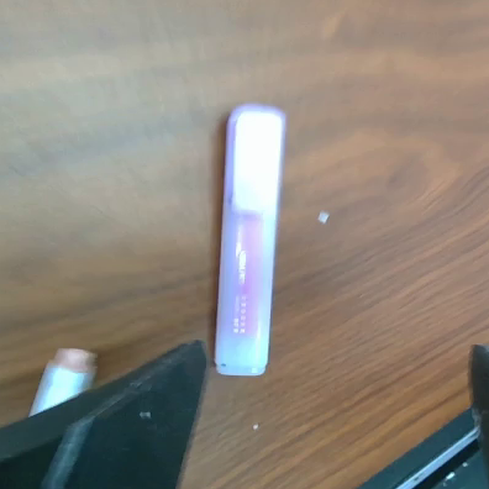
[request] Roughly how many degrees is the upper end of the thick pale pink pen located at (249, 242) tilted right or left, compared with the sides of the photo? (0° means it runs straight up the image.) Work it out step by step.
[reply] Ends: upper (259, 105); lower (240, 375)
Result: Right by 4°
